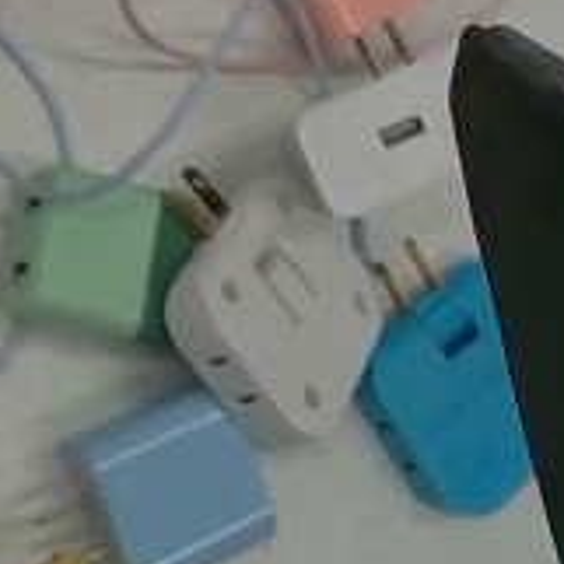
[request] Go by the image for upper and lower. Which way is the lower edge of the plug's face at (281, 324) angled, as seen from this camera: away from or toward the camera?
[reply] Toward the camera.
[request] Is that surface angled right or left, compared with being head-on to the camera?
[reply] Right.
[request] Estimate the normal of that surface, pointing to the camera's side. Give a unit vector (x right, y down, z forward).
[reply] (0.71, -0.31, -0.63)
